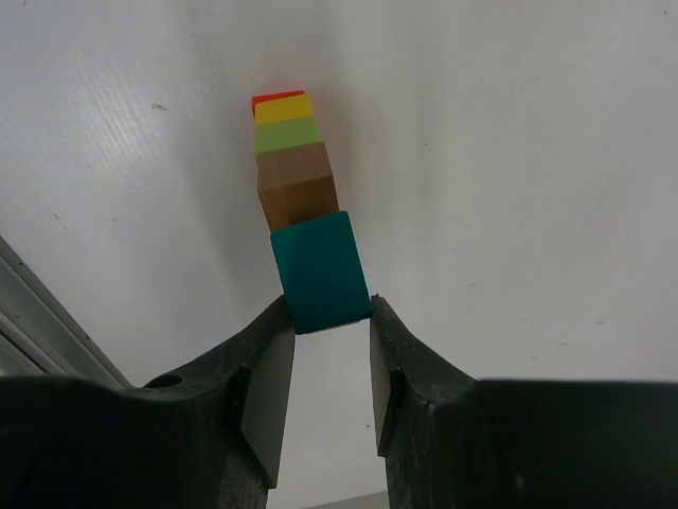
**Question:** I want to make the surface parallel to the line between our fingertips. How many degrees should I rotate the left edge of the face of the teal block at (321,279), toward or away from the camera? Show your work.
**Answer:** Normal (right, down, forward): x=0.06, y=0.11, z=-0.99
Line between the fingertips: x=1.00, y=0.00, z=-0.03
Result: Turn it away from the camera by 5°

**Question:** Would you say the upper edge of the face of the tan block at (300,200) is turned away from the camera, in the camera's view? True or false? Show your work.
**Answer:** Normal (right, down, forward): x=0.12, y=0.57, z=-0.81
Result: False

